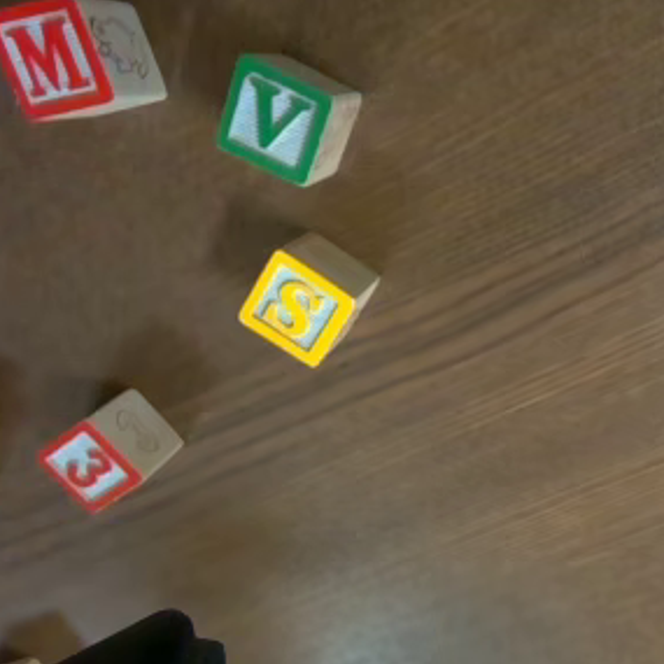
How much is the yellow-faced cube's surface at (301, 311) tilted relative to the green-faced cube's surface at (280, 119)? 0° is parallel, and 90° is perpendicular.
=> 0 deg
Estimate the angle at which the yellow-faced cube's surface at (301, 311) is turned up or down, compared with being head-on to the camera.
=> Down by 19 deg
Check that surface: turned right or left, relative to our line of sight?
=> Left
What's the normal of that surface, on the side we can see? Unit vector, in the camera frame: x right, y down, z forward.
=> (-0.32, 0.33, -0.89)
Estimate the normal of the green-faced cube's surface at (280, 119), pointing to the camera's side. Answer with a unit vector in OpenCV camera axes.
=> (-0.33, 0.33, -0.89)
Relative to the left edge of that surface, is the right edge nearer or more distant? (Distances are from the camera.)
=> Nearer
